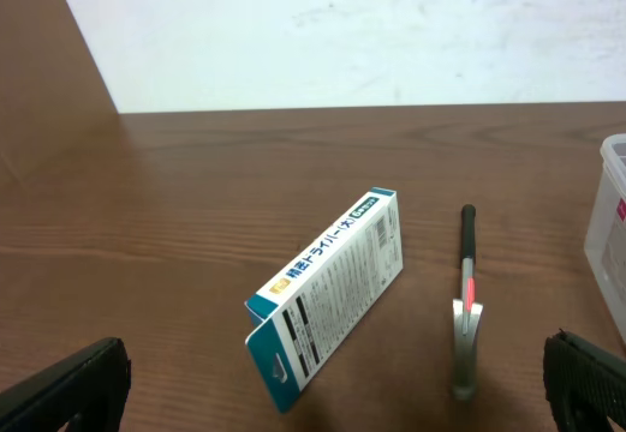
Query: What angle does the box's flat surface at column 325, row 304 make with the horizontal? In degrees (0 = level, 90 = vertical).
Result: 86 degrees
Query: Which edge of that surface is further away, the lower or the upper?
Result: lower
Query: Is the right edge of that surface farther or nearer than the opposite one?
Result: farther
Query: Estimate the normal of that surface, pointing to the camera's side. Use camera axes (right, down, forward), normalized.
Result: [0.74, 0.25, -0.62]
